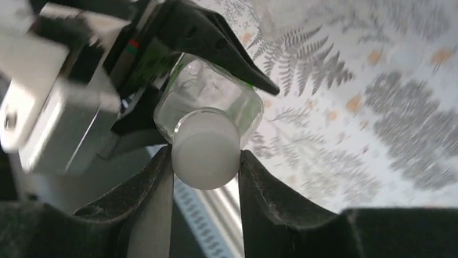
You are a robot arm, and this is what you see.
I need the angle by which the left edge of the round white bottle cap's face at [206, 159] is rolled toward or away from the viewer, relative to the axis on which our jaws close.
2 deg toward
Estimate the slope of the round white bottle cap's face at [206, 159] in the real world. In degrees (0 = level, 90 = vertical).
47 deg
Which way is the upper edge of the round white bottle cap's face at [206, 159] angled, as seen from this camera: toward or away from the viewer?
toward
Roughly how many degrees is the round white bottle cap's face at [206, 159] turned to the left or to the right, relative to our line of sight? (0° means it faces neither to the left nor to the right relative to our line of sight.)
1 deg right
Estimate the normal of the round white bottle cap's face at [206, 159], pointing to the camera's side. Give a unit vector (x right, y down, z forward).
[0.08, 0.40, -0.91]
